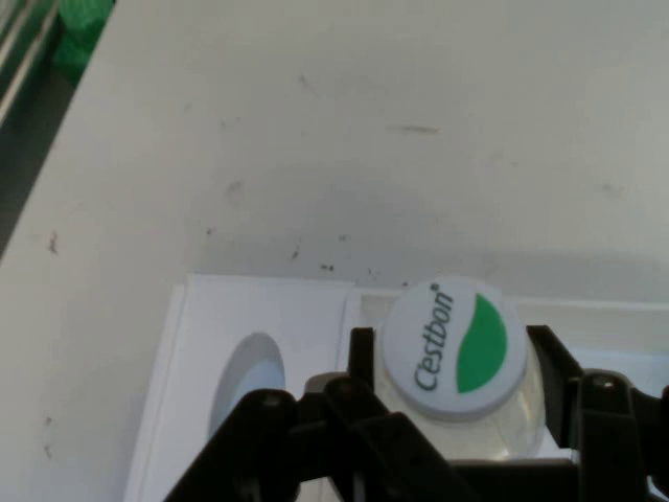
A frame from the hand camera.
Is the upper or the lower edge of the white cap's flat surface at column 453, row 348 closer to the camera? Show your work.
Normal (right, down, forward): (-0.17, -0.56, -0.81)
Result: the lower edge
